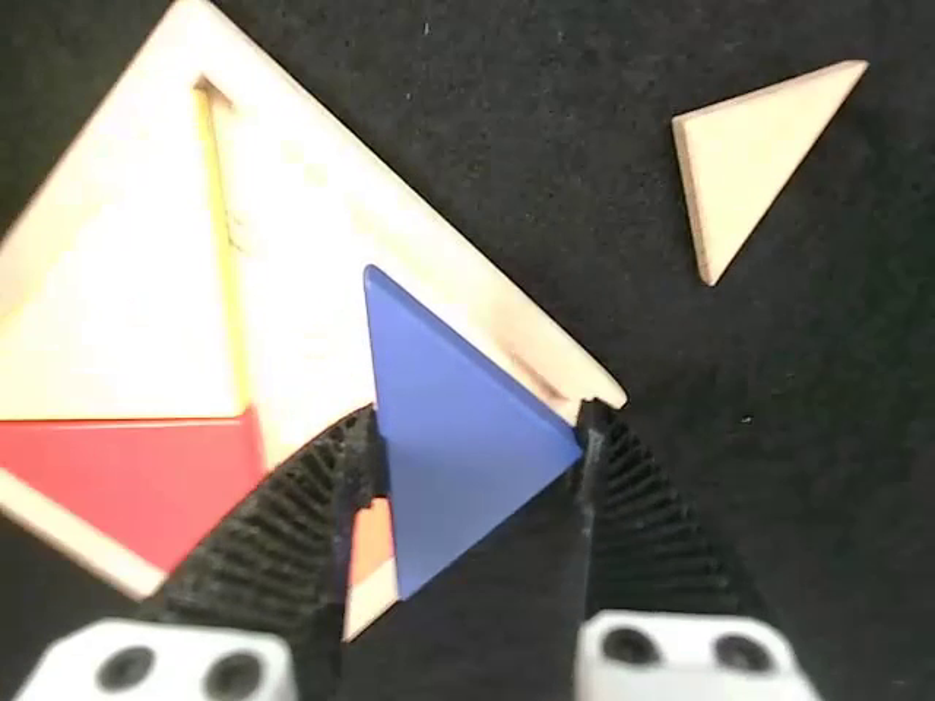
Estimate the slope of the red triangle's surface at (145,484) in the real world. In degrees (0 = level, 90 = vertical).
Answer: 3 deg
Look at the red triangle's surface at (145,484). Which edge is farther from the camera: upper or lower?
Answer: lower
